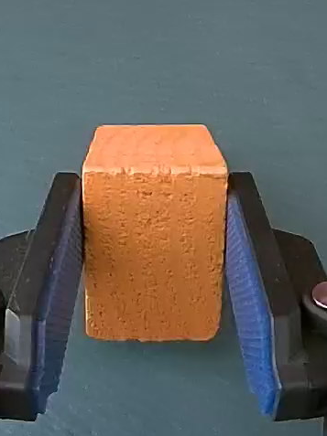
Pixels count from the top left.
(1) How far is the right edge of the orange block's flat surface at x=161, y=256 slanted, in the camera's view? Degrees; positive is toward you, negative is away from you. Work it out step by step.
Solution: Normal (right, down, forward): [-0.01, 0.37, -0.93]
Result: 1
